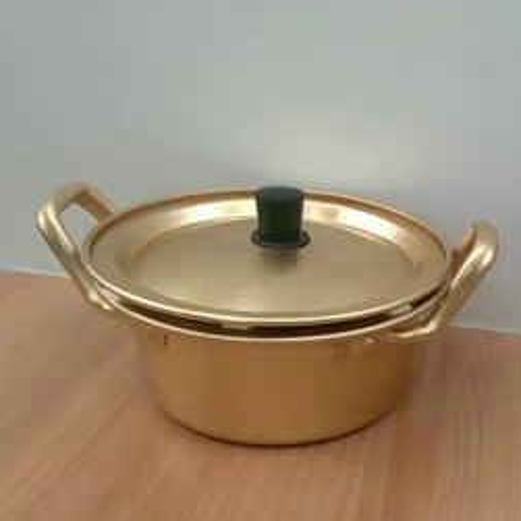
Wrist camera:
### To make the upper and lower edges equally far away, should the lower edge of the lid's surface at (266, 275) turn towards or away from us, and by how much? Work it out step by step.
Normal (right, down, forward): [-0.02, -0.93, -0.36]
Result: turn it 68 degrees away from us

